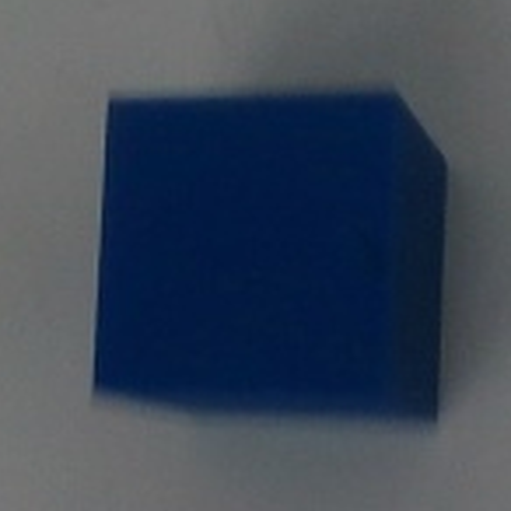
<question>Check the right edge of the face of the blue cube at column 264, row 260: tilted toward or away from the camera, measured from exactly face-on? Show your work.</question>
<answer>Normal (right, down, forward): (-0.33, -0.19, -0.93)
Result: Toward.</answer>
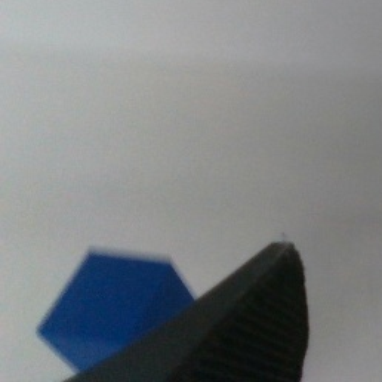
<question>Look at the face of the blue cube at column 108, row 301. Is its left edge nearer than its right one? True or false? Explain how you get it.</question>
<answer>Normal (right, down, forward): (-0.33, -0.63, -0.70)
Result: False.</answer>
